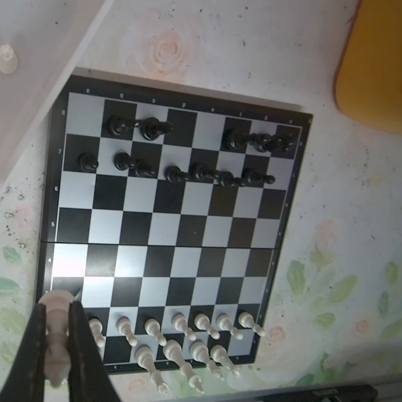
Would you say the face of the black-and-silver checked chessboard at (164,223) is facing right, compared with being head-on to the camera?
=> Yes
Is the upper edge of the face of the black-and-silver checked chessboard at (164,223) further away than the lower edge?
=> No
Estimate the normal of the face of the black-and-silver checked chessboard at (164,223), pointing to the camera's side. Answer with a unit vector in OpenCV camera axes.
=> (0.64, 0.22, -0.73)
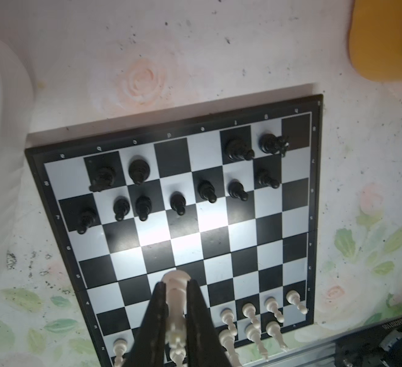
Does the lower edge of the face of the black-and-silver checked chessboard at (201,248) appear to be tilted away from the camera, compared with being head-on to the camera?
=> Yes
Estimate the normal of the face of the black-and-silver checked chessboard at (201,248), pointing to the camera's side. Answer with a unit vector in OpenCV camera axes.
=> (0.26, 0.30, -0.92)
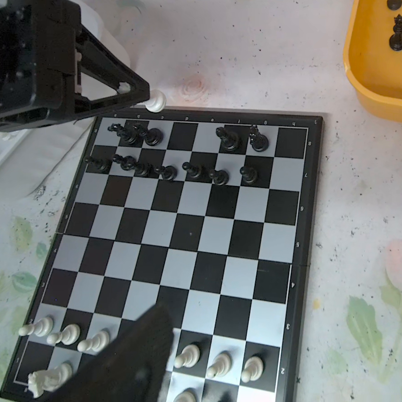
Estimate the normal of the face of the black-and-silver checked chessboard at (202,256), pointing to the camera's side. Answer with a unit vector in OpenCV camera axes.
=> (-0.48, -0.18, -0.86)
